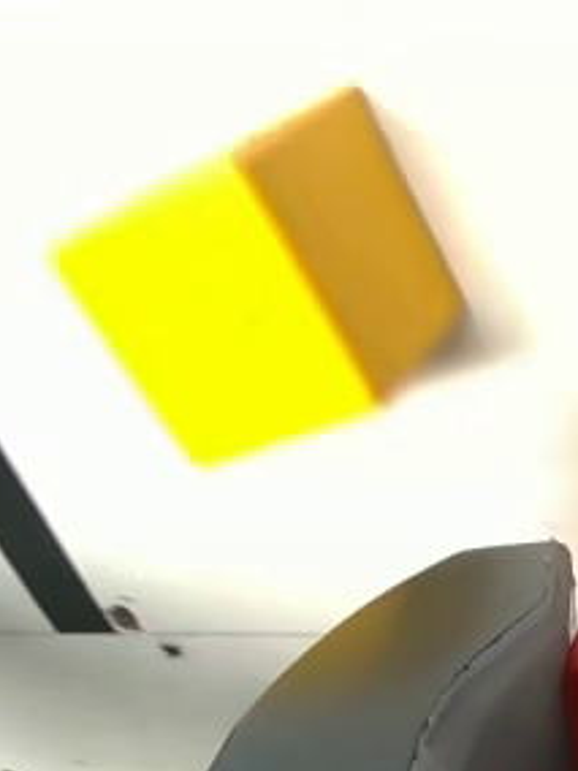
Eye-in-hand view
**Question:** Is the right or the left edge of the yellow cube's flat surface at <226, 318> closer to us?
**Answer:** The right edge

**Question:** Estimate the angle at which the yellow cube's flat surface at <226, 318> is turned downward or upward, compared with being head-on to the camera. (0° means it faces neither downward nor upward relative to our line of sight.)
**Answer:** 28° downward

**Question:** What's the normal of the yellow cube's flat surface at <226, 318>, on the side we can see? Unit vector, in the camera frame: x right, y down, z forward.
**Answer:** x=-0.42, y=0.46, z=-0.78

